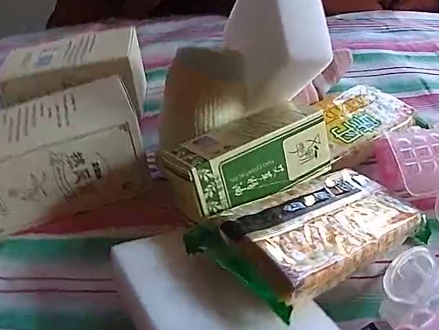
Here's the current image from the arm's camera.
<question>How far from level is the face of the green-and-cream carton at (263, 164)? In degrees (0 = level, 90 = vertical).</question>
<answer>62°</answer>
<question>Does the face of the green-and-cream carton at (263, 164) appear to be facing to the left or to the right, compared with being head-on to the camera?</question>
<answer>to the right</answer>
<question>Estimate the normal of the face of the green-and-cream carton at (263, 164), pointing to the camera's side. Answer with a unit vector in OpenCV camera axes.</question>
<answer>x=0.48, y=0.05, z=-0.88</answer>
